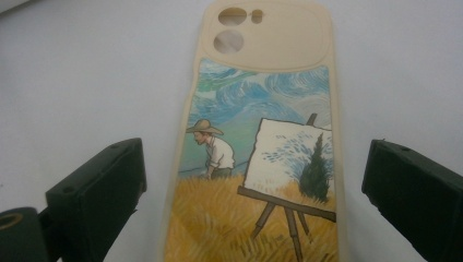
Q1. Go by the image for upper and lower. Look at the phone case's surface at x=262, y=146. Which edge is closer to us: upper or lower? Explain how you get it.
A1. Normal (right, down, forward): x=-0.05, y=-0.40, z=-0.91
Result: lower

